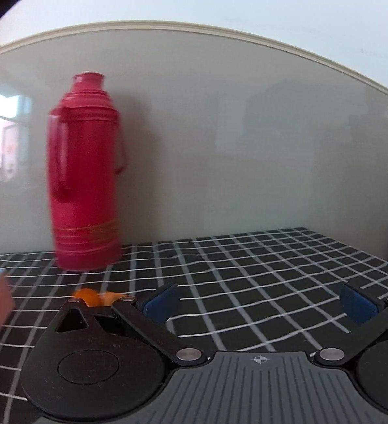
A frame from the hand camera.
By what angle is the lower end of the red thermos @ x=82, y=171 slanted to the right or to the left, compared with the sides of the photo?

1° left

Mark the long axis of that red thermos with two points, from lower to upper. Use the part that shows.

x=90, y=270 and x=93, y=72

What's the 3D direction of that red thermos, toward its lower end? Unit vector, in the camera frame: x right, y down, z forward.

x=-0.02, y=0.98, z=0.20

